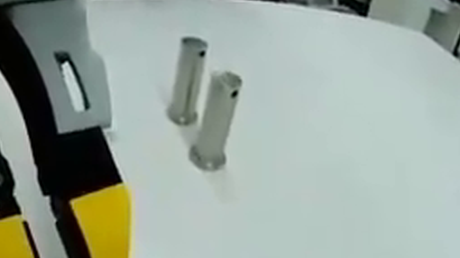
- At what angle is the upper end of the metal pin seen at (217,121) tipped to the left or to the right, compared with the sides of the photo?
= Right by 14°
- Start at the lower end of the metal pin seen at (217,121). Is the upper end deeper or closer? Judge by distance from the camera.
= Closer
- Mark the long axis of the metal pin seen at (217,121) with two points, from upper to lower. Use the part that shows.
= (228,72) and (204,170)
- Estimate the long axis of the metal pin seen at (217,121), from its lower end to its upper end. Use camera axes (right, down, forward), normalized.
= (0.24, -0.81, -0.54)
